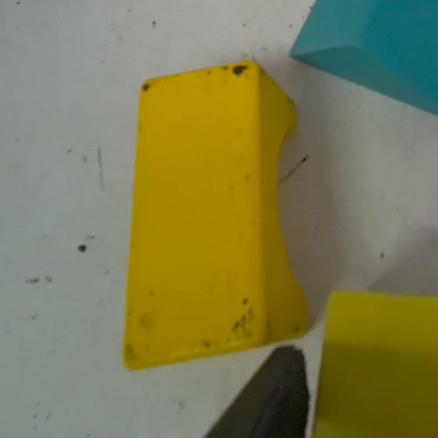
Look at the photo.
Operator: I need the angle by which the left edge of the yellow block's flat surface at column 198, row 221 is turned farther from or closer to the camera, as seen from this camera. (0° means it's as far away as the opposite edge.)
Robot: 27° farther from the camera
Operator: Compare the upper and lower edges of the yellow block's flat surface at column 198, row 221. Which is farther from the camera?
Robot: The upper edge
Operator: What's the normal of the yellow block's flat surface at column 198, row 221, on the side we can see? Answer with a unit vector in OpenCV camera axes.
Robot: [-0.42, -0.13, -0.90]
